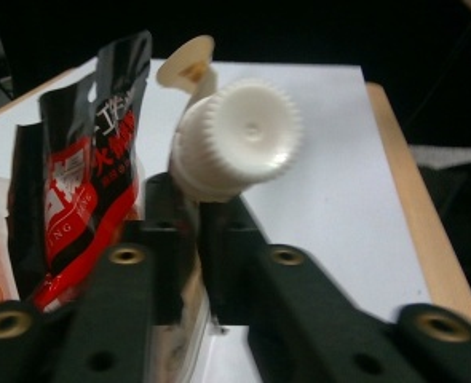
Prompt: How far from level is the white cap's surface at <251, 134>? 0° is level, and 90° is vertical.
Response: 54 degrees

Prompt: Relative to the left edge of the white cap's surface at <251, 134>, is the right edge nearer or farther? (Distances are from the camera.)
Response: Farther

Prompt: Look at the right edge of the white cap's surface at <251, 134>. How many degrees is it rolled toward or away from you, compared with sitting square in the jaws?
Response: Toward me by 3 degrees

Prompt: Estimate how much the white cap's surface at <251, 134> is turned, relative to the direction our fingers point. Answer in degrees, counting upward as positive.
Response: 17

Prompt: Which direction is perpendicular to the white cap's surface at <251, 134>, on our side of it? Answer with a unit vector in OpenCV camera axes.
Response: x=0.17, y=0.00, z=-0.99

